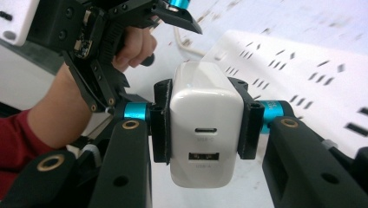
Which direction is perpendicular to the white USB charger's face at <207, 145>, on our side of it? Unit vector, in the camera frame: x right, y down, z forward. (-0.01, 0.37, -0.93)
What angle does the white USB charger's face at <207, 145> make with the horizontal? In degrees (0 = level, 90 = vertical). 63°
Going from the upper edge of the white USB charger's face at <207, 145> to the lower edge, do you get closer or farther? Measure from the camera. farther
